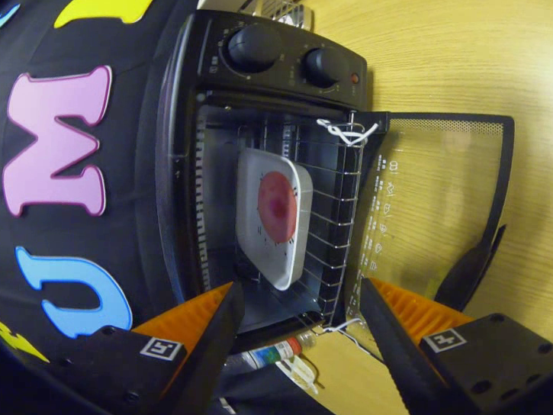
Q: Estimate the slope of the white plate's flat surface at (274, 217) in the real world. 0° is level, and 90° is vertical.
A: 3 degrees.
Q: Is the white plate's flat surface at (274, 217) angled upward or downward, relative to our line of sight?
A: Down.
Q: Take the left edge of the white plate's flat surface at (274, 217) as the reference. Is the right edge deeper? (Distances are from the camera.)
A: Nope.
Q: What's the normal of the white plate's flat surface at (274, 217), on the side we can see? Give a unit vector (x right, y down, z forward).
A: (-0.87, 0.10, -0.47)
